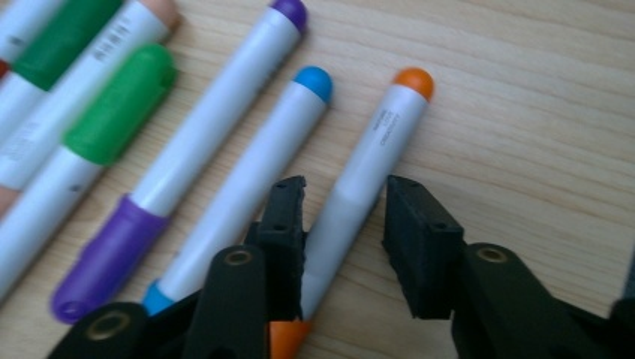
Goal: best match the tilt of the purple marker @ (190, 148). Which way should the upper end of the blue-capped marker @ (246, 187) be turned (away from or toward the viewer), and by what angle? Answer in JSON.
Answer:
{"turn": "toward", "degrees": 1}
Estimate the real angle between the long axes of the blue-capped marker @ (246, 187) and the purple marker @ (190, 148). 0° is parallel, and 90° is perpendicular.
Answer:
1°.
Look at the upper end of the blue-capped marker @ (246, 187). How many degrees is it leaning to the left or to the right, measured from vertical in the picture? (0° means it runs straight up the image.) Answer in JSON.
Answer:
{"direction": "right", "degrees": 35}
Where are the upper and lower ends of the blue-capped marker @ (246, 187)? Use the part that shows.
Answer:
(326, 73) and (156, 315)
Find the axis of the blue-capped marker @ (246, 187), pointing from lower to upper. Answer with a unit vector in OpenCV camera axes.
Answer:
(0.57, -0.82, 0.06)
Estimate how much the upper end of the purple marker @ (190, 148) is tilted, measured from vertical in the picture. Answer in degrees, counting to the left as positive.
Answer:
-37
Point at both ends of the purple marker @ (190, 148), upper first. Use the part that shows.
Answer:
(300, 2) and (62, 320)
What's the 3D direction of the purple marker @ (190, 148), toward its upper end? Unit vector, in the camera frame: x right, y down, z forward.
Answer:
(0.58, -0.81, 0.05)
